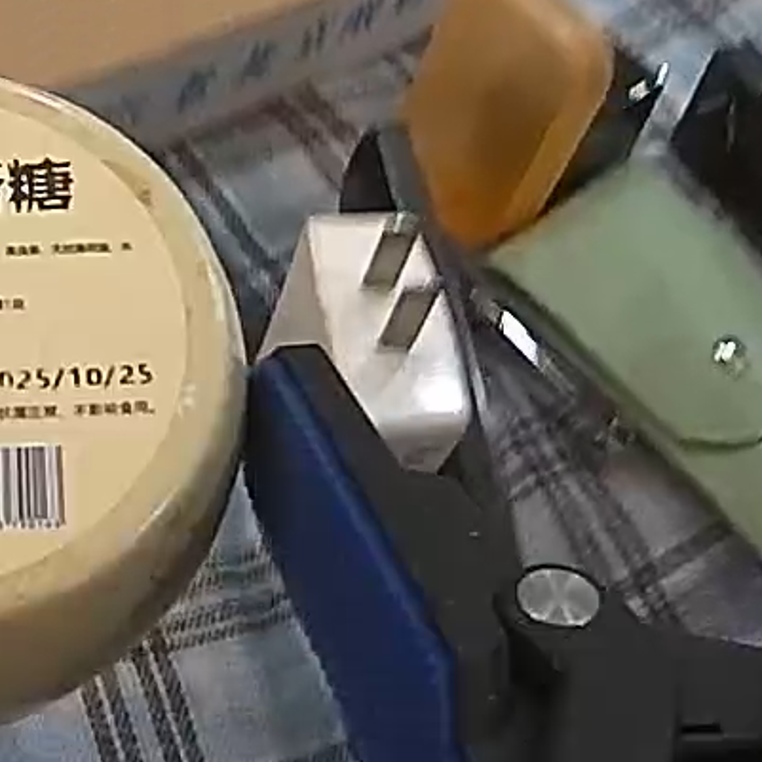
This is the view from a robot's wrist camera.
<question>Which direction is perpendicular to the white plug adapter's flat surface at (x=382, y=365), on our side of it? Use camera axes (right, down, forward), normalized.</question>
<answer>(0.31, -0.54, -0.78)</answer>
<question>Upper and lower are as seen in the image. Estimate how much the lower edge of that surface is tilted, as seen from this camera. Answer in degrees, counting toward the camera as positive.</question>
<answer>35</answer>
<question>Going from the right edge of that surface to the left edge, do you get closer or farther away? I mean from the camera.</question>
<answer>closer</answer>
